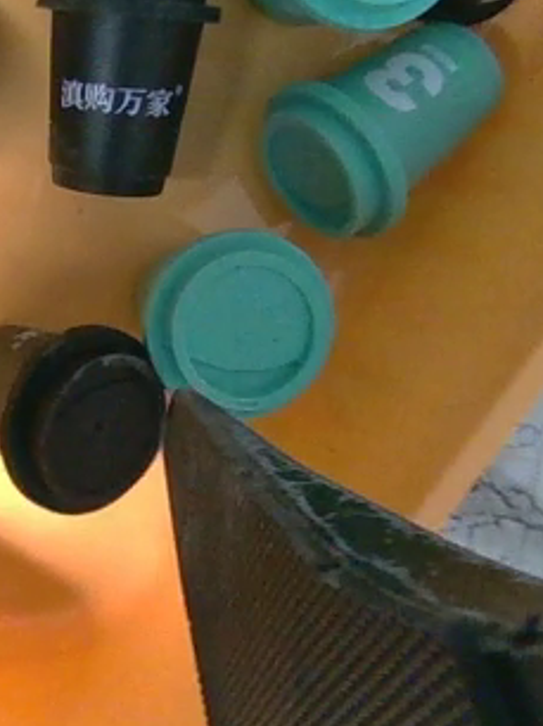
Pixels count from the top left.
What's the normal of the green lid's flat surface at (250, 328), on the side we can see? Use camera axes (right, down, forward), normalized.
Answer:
(0.36, 0.20, -0.91)
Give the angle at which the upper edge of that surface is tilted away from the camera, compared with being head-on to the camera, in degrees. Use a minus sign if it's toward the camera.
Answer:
-10
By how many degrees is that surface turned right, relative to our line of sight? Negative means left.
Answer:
20
